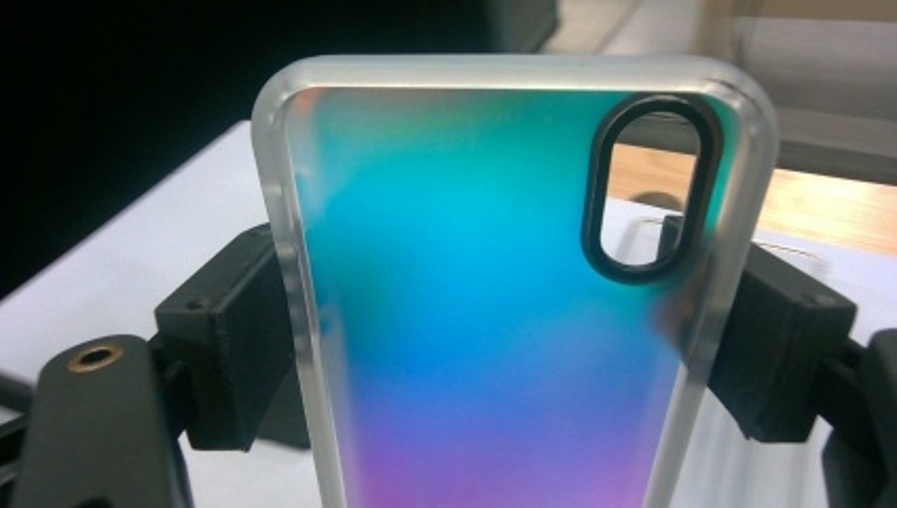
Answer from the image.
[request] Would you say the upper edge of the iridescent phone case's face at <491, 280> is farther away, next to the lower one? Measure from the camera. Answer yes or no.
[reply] No.
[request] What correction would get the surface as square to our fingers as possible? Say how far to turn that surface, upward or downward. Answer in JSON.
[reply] {"turn": "up", "degrees": 6}
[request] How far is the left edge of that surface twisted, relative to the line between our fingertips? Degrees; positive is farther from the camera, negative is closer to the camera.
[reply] 3
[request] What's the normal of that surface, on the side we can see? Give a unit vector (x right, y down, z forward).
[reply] (-0.05, 0.40, -0.91)
